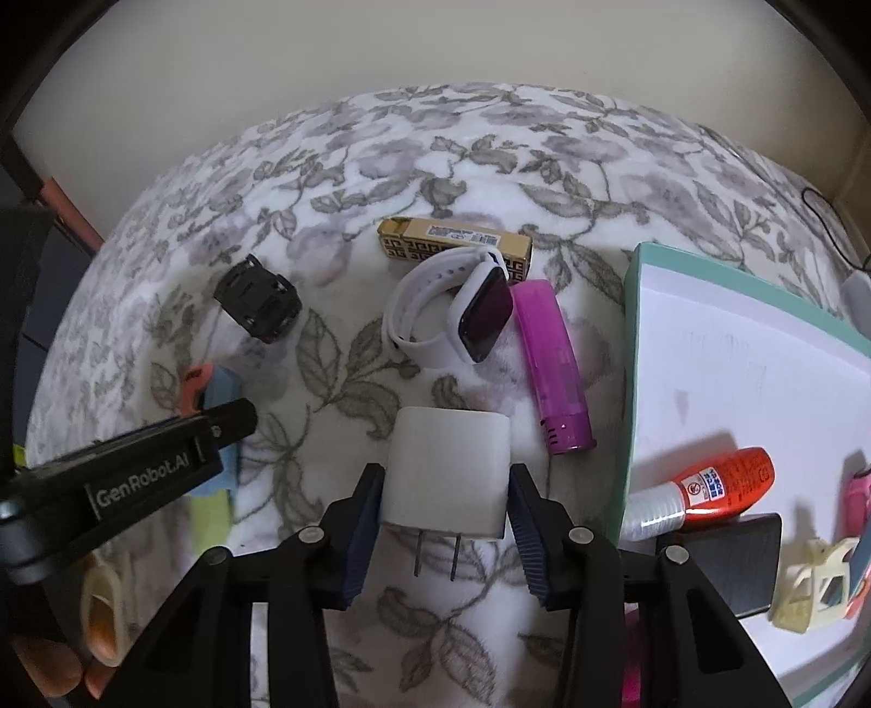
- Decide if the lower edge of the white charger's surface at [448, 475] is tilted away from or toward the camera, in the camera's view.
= toward
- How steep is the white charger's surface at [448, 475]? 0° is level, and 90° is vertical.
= 9°
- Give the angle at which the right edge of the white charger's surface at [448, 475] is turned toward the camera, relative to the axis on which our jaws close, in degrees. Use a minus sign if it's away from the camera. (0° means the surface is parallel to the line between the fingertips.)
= 2
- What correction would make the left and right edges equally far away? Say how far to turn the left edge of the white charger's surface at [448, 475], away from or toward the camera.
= 0°
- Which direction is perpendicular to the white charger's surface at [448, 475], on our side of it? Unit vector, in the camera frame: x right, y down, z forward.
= x=-0.04, y=-0.51, z=-0.86
